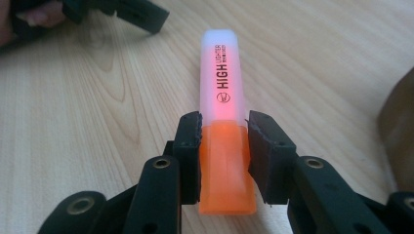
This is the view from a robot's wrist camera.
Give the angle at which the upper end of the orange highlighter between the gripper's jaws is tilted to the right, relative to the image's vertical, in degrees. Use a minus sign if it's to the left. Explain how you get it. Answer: Ends: upper (219, 29); lower (229, 214)
Result: -3
